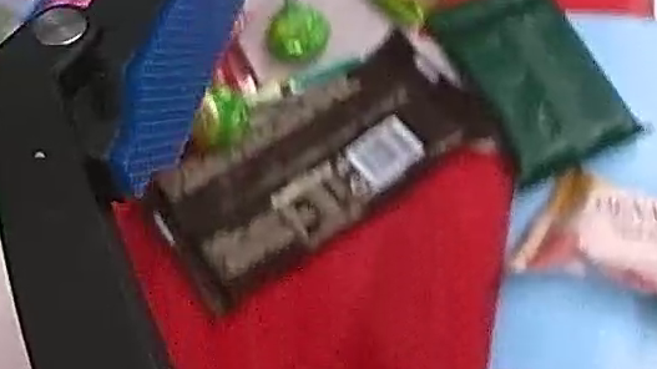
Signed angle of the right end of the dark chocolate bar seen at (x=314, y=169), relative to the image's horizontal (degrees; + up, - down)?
34
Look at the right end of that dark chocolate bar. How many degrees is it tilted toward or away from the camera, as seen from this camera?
5° away.
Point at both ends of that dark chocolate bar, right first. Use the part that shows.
(x=454, y=66) and (x=169, y=261)
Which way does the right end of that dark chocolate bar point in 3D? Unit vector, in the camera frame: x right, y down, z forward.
[0.79, -0.61, 0.09]
